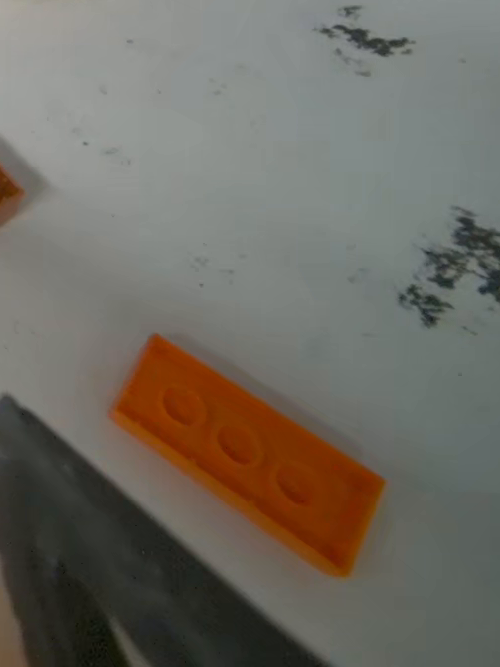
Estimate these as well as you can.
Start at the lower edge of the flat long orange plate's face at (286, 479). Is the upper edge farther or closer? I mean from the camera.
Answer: farther
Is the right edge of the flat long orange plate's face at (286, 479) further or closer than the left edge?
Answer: further
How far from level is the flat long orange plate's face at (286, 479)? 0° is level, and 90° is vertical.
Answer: 4°
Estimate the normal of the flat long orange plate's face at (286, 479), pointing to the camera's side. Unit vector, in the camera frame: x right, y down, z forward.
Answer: [0.29, -0.32, -0.90]
